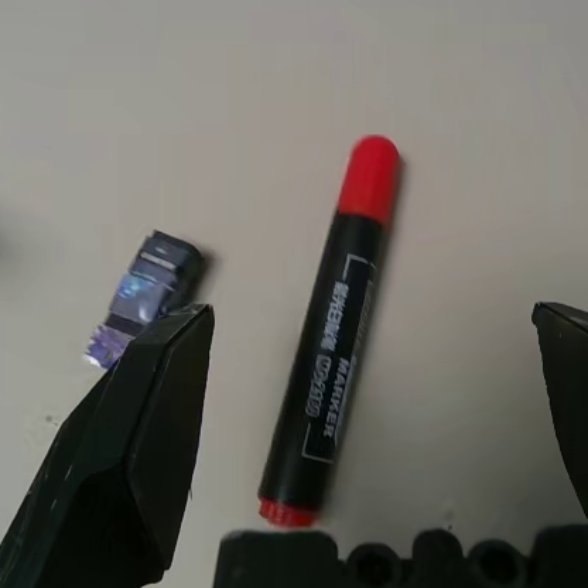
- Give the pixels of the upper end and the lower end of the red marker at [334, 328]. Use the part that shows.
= [383, 137] and [282, 526]
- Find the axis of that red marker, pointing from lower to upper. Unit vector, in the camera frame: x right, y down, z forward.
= [0.26, -0.93, 0.25]
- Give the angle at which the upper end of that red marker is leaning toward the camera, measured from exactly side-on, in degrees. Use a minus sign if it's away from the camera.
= -14
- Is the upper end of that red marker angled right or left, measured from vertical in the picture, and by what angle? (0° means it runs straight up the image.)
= Right by 15°.
